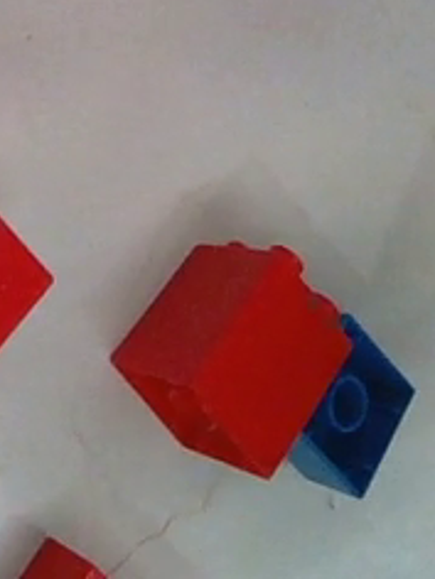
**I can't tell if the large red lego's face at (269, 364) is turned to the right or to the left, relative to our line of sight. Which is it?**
To the right.

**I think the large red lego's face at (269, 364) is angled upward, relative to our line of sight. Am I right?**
No.

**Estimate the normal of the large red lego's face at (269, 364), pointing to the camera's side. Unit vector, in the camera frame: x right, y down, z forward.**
[0.62, 0.10, -0.78]

